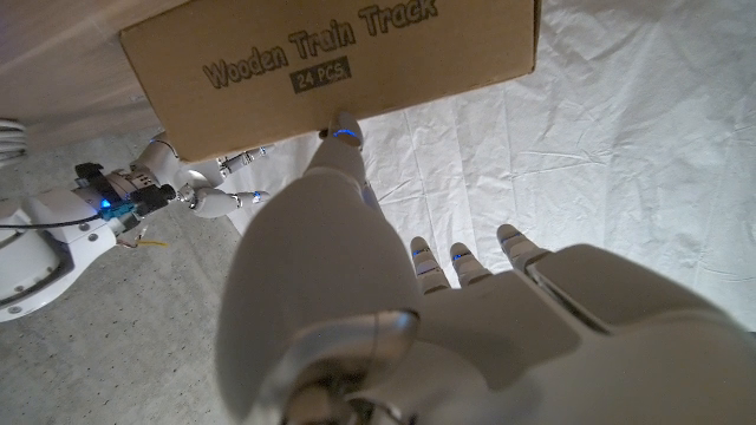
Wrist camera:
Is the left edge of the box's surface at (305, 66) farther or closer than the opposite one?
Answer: Farther
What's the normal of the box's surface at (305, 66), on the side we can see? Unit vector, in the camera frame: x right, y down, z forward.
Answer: x=-0.11, y=0.42, z=-0.90
